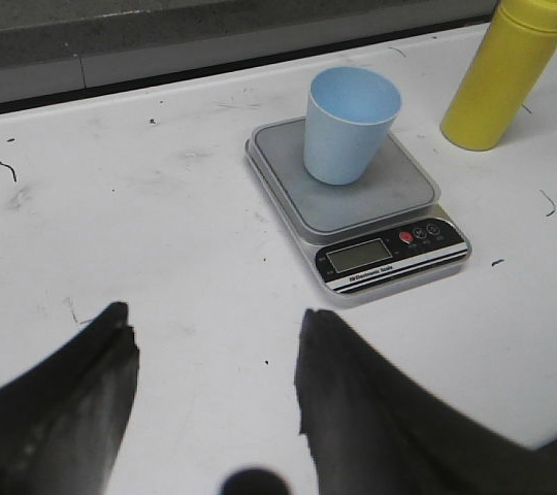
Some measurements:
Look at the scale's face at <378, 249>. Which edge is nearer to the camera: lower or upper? Lower
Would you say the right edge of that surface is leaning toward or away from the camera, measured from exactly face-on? Away
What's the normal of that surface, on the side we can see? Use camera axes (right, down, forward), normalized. (0.19, -0.50, -0.84)
